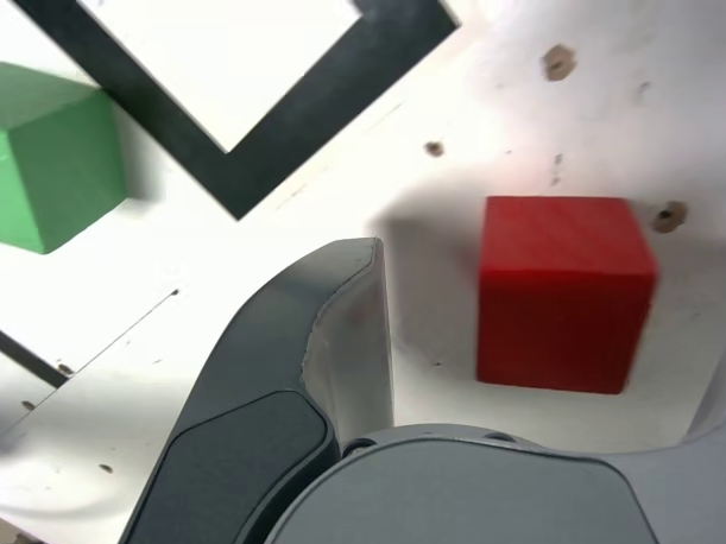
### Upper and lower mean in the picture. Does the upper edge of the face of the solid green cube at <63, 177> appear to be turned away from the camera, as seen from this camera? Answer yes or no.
no

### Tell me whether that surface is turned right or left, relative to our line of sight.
right

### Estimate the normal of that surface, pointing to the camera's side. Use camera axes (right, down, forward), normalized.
(0.96, 0.25, -0.11)

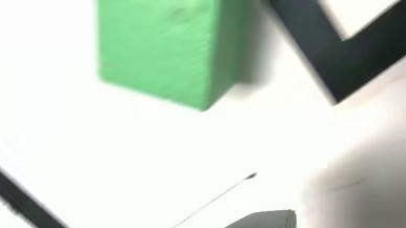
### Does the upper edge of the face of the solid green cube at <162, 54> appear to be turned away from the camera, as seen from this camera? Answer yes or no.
no

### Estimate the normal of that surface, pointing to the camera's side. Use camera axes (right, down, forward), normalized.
(-0.35, 0.31, -0.88)

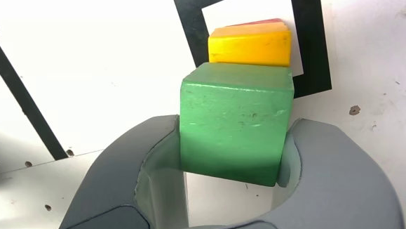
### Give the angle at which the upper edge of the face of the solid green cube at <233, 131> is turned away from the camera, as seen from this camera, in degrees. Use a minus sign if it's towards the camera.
-21

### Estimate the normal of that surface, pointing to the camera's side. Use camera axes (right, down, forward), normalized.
(-0.22, 0.30, -0.93)

